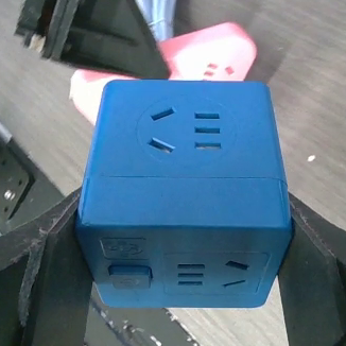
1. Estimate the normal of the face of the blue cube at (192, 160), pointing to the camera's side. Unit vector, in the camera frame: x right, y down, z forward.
x=-0.03, y=-0.64, z=-0.77
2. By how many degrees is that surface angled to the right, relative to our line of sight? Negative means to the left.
0
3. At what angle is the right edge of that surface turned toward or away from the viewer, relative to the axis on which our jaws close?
0 deg
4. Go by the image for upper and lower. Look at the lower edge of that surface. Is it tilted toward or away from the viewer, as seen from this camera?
Toward the viewer
